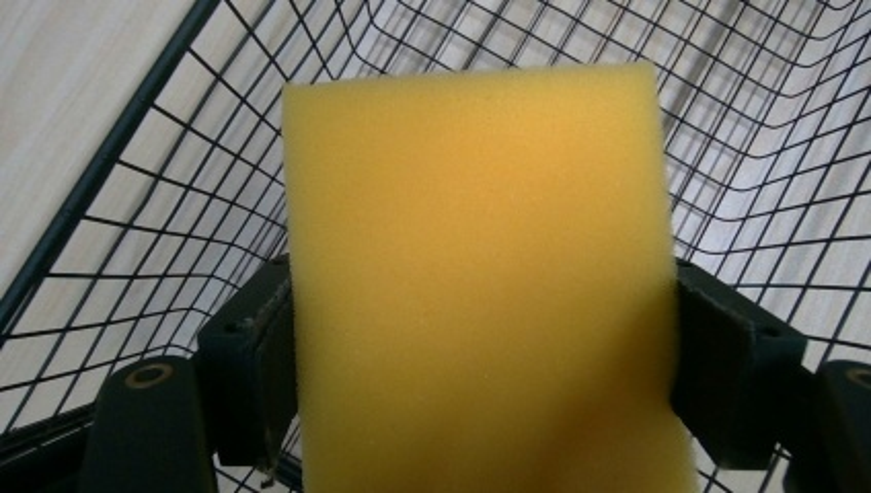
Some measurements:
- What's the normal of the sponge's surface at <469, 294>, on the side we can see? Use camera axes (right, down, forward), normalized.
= (0.03, 0.00, -1.00)
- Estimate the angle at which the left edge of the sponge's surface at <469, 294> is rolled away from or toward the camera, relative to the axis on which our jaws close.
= Toward by 2°.
